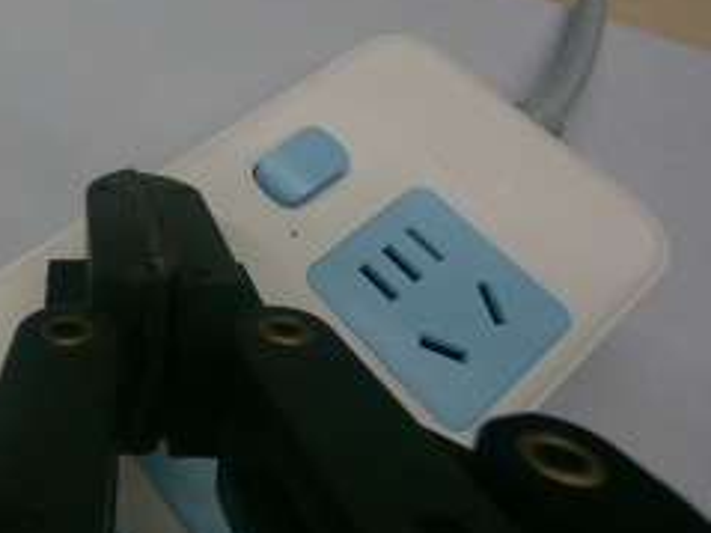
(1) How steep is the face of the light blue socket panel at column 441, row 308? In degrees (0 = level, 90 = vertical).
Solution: 1°.
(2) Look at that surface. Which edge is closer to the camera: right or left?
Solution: The left edge.
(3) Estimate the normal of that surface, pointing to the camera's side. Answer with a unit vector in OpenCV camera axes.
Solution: (0.38, -0.42, -0.82)
